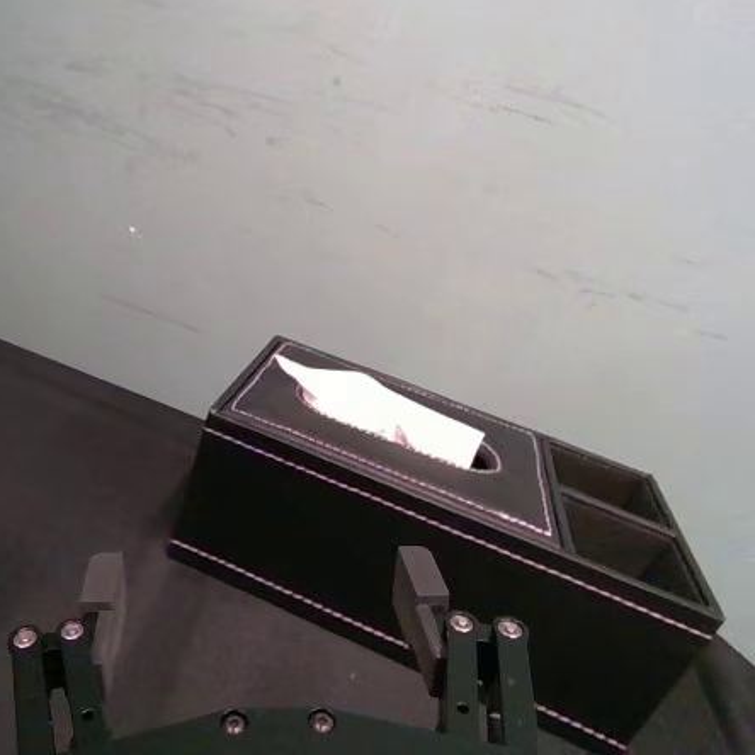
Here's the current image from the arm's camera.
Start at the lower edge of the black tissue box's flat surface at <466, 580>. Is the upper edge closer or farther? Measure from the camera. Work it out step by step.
Normal (right, down, forward): x=-0.14, y=0.36, z=-0.92
Result: Closer

